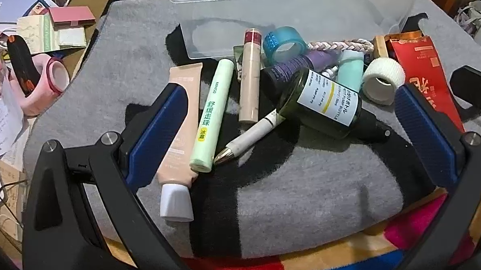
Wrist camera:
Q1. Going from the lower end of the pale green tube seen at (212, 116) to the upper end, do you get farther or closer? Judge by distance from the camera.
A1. farther

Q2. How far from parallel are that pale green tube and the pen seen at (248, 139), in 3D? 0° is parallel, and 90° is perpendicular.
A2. 43 degrees

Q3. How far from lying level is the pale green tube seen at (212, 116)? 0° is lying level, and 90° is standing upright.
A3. 1 degree

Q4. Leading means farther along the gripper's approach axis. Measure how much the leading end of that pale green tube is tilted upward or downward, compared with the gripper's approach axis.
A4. 17 degrees upward

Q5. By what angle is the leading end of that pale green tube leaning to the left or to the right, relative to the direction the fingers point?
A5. 1 degree to the right

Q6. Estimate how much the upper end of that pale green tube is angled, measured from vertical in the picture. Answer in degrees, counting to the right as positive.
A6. 15

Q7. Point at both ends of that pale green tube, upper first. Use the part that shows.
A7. (228, 59) and (198, 173)

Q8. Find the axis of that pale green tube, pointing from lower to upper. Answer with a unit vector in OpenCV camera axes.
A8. (0.15, -0.86, 0.49)

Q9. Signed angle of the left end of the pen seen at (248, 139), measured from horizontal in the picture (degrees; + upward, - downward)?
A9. -37

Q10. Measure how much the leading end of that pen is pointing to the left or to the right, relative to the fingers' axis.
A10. 45 degrees to the right

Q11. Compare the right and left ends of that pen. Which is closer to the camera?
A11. the left end

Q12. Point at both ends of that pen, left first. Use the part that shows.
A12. (214, 164) and (280, 114)

